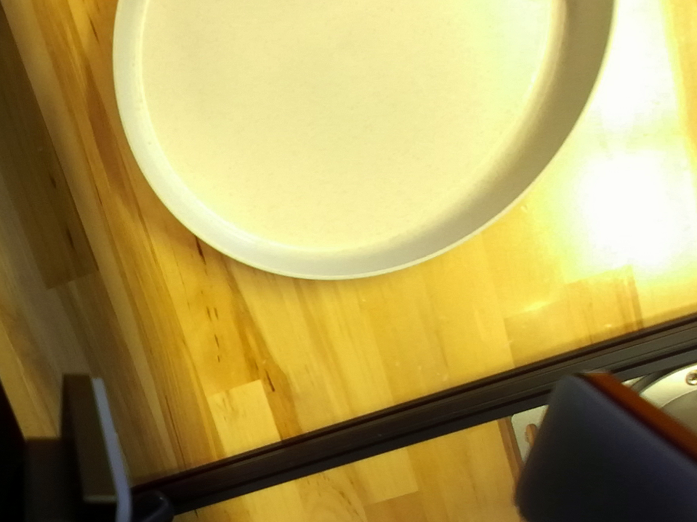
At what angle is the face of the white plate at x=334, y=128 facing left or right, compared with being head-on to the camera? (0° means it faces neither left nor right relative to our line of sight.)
14° right
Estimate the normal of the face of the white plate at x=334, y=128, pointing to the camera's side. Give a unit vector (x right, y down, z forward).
x=0.27, y=0.09, z=-0.96
